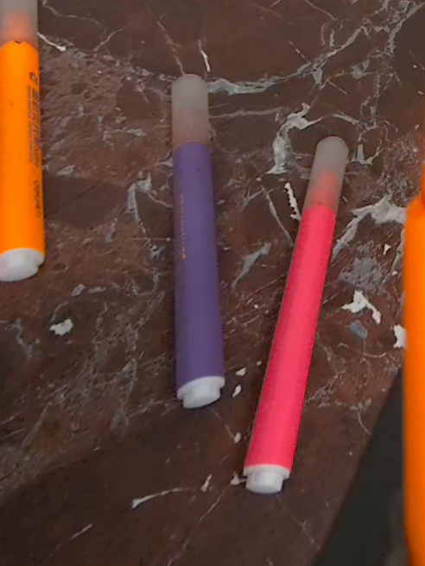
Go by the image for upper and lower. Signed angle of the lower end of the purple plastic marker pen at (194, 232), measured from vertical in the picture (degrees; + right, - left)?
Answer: 2
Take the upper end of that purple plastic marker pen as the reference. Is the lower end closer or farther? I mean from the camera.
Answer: closer
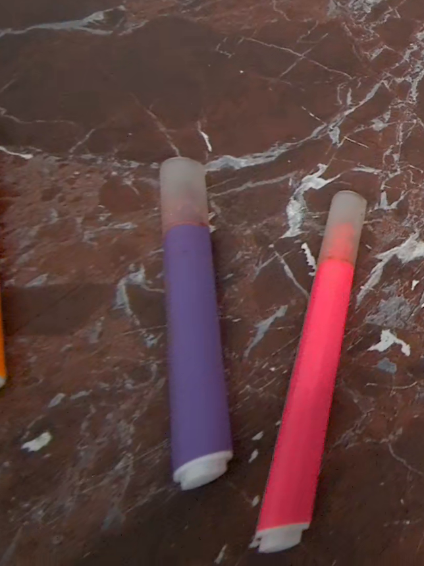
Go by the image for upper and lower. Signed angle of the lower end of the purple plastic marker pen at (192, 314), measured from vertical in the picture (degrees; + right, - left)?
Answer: 5
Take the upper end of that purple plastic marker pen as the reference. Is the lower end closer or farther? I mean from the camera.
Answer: closer
